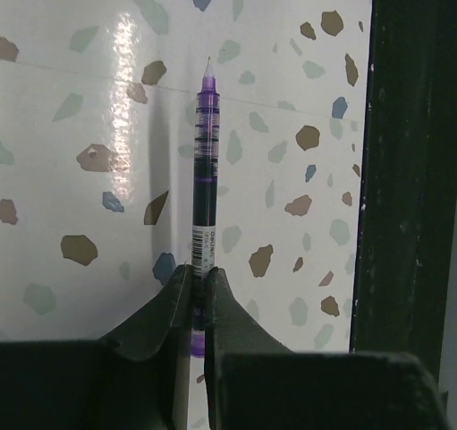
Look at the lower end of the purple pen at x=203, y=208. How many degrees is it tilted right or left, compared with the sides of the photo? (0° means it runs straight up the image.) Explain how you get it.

Ends: lower x=197, y=356; upper x=210, y=57
Result: left by 3°

